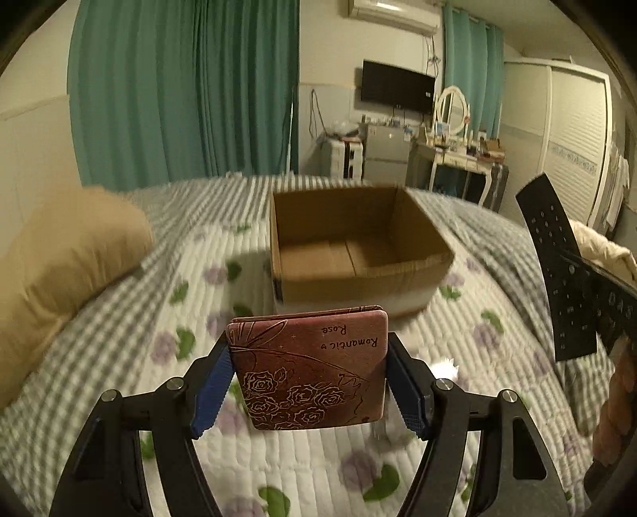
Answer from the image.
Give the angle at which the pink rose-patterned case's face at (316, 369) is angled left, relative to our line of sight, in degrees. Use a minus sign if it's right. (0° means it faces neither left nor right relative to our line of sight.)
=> -2
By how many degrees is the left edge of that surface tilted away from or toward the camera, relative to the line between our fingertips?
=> 1° away
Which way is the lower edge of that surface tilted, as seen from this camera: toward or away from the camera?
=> away
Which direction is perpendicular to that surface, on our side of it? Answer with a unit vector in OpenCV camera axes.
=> x=0.04, y=0.09, z=-0.99
